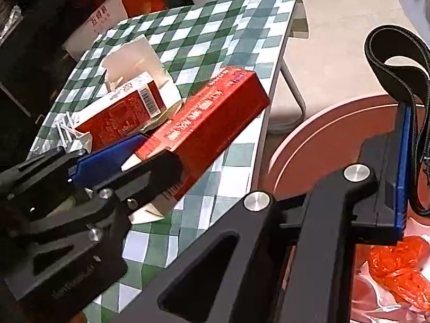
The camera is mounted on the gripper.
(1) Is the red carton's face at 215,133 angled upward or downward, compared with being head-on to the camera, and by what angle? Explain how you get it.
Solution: Normal (right, down, forward): x=0.52, y=0.23, z=-0.82
Result: downward by 12°
